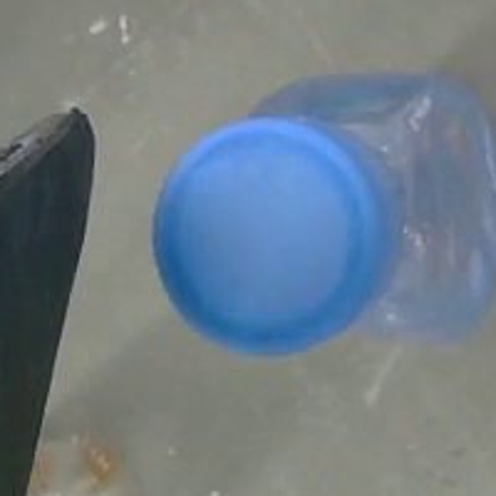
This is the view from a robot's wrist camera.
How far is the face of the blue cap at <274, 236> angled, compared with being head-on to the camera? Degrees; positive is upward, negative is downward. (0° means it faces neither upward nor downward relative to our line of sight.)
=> -5
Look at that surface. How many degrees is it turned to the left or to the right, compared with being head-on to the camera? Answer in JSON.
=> {"direction": "left", "degrees": 13}
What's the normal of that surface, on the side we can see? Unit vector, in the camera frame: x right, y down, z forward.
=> [-0.24, 0.10, -0.97]
